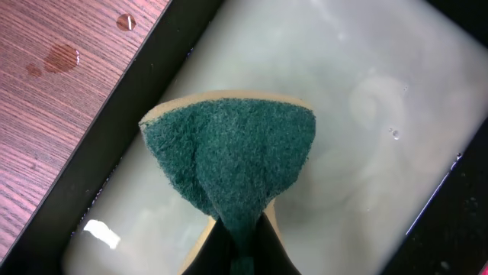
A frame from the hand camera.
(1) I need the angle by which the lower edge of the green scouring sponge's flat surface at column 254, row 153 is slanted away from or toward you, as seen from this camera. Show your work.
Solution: Normal (right, down, forward): (0.23, 0.06, -0.97)
Result: 7° away
